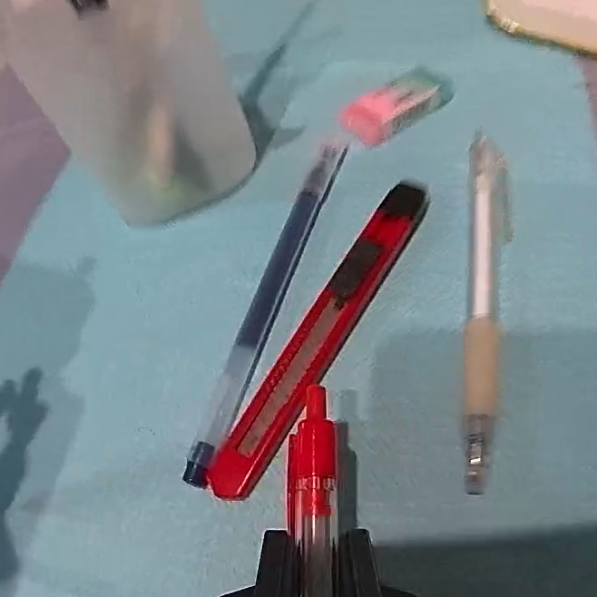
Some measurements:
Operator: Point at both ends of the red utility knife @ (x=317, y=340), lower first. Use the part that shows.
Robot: (x=218, y=497) and (x=418, y=185)
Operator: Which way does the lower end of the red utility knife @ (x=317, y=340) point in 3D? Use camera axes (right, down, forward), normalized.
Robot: (-0.52, 0.77, -0.37)
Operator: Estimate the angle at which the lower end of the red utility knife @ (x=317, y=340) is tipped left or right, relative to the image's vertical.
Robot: Left by 33°.
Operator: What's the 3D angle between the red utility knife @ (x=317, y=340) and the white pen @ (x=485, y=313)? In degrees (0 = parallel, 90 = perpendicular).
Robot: 21°.
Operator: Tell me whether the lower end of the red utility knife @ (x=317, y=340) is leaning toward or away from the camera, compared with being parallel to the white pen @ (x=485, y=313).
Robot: Away.
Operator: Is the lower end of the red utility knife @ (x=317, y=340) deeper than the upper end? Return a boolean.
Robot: False
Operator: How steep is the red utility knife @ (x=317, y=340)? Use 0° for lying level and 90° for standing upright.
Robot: 1°.
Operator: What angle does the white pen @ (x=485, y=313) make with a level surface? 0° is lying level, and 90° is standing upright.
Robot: 0°.
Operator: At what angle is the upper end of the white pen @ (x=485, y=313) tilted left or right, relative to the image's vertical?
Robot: Right by 3°.
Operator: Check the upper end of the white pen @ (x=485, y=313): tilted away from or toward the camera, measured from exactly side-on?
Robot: Away.
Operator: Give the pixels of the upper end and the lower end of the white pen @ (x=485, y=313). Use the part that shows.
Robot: (x=487, y=133) and (x=470, y=493)
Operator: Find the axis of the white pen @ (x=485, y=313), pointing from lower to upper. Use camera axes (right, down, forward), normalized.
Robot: (0.20, -0.82, 0.53)
